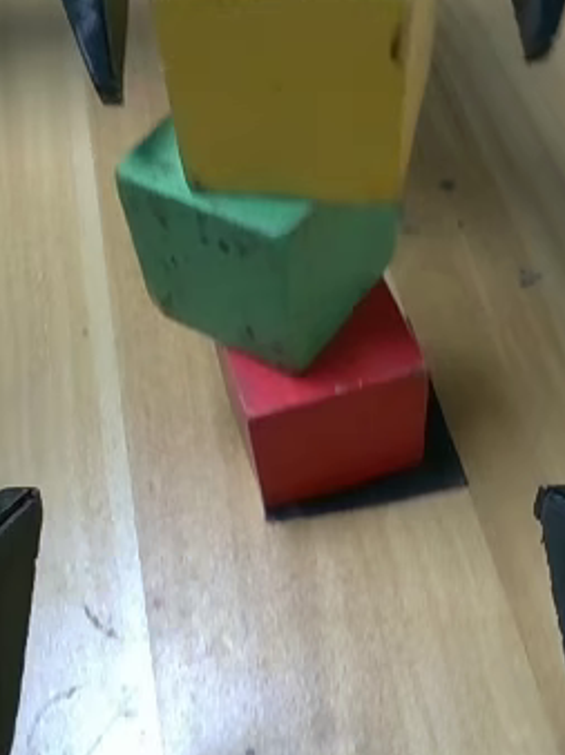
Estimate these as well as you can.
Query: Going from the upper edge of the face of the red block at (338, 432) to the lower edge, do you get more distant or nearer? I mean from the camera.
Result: more distant
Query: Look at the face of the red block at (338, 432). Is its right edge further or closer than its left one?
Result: further
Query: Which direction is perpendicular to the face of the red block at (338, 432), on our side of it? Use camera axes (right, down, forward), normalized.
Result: x=0.30, y=0.73, z=-0.62
